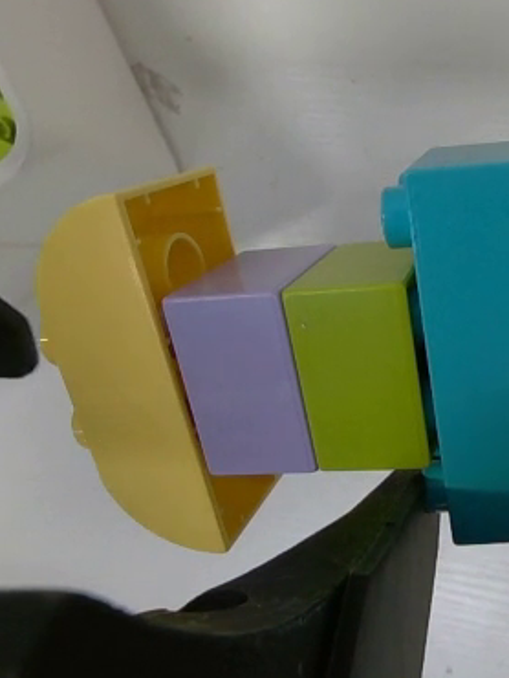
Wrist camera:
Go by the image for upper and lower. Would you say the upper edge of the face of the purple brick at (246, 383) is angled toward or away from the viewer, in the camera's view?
toward the viewer
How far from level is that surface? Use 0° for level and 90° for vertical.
19°
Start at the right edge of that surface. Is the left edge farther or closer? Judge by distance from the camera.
farther
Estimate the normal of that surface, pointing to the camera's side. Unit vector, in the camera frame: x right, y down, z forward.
x=-0.37, y=0.35, z=-0.86
